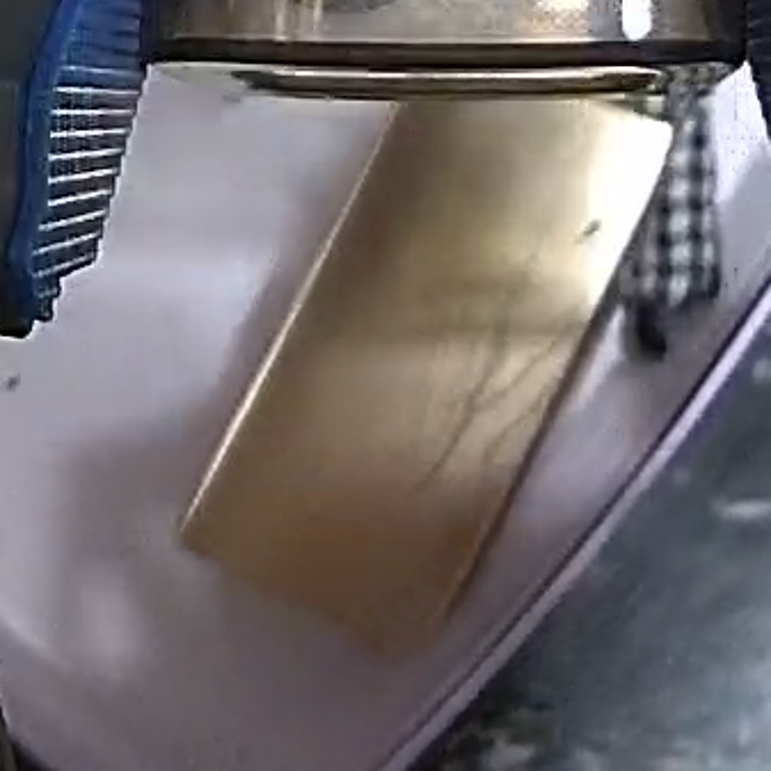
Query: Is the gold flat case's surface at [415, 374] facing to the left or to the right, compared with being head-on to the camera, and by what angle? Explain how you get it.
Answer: Normal (right, down, forward): [-0.22, 0.05, -0.97]
Result: to the left by 12°
